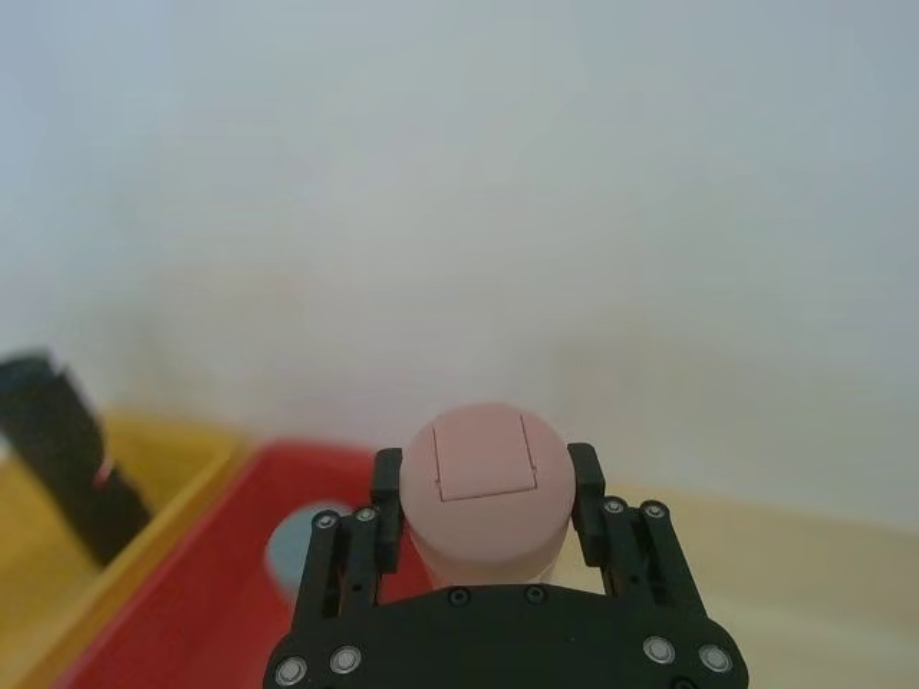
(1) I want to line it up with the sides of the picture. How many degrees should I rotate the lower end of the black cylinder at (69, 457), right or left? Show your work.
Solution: Ends: lower (129, 549); upper (6, 359)
Result: Turn it left by 33 degrees.
